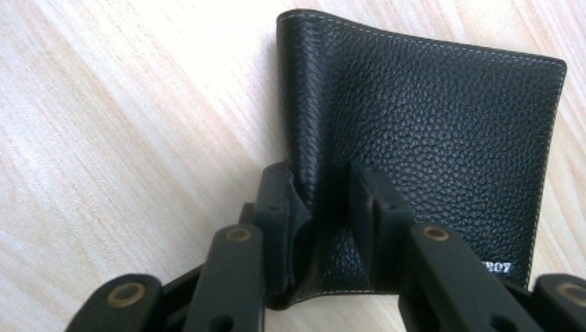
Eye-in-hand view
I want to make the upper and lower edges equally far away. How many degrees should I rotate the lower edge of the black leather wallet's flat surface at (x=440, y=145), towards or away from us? Turn it towards us by 2 deg.
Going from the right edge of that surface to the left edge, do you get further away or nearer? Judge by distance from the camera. Nearer.
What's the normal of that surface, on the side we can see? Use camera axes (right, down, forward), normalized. x=0.14, y=0.08, z=-0.99
